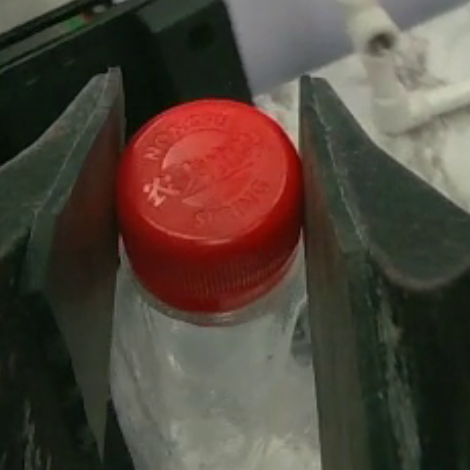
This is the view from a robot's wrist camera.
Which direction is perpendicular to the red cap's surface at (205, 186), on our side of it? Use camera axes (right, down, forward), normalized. x=-0.19, y=-0.50, z=-0.84
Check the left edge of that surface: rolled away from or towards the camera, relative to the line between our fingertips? away from the camera
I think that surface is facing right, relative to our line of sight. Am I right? no
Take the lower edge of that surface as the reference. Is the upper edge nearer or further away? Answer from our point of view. further away
